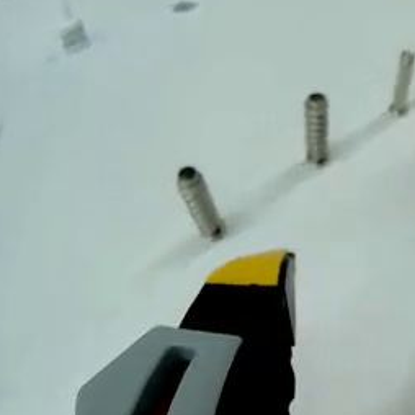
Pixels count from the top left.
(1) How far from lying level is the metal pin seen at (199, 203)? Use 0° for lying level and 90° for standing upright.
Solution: 89°.
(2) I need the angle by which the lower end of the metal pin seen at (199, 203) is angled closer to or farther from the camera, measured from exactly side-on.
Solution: Farther by 52°.
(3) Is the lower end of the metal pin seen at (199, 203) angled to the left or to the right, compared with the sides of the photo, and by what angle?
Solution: Right by 25°.
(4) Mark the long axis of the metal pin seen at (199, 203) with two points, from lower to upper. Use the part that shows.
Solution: (216, 238) and (184, 167)
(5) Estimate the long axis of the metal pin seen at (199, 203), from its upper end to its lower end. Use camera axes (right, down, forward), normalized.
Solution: (0.25, 0.56, 0.79)
